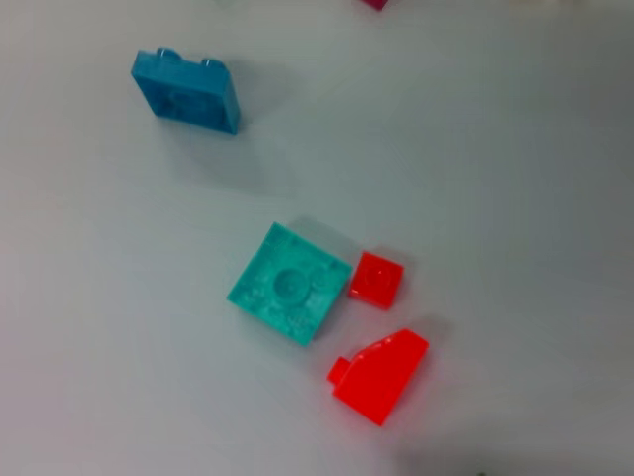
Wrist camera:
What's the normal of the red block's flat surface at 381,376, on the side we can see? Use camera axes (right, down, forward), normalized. x=-0.01, y=-0.24, z=-0.97
